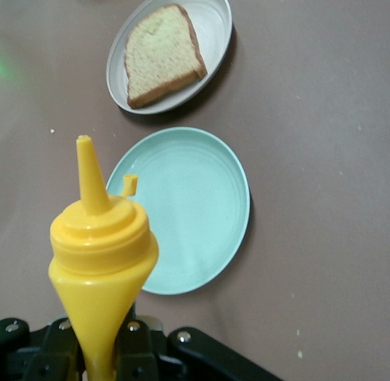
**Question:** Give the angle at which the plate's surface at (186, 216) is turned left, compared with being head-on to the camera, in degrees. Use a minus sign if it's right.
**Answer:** 26

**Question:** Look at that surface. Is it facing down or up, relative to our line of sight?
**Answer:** Up.

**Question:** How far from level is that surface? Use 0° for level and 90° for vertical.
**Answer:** 0 degrees.

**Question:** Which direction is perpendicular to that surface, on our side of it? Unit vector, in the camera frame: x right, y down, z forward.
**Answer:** [-0.41, -0.23, -0.88]

